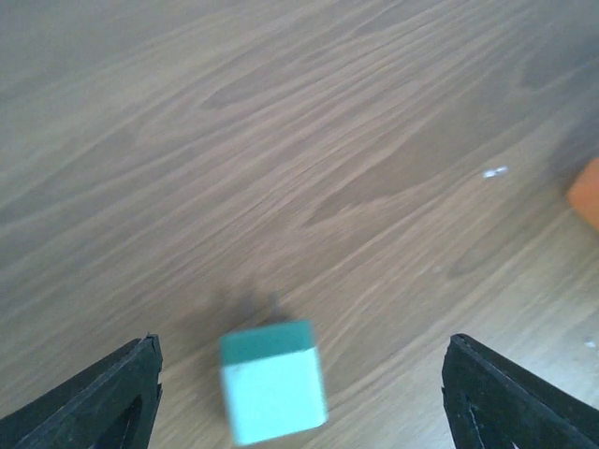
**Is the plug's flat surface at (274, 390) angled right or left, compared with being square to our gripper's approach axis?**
right

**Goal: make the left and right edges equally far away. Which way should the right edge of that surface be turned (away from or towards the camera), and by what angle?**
turn it 7 degrees towards the camera

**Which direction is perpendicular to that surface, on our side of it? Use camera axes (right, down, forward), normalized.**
[0.18, -0.23, -0.96]

